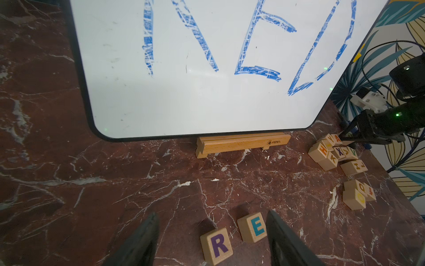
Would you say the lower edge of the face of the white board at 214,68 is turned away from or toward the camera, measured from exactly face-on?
away
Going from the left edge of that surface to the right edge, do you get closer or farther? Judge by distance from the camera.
farther
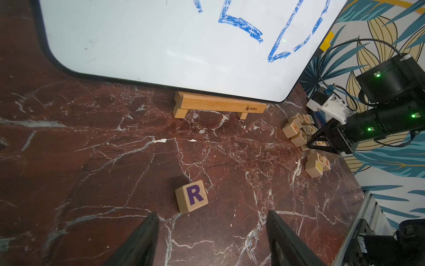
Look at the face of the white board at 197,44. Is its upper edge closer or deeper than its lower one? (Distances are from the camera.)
closer
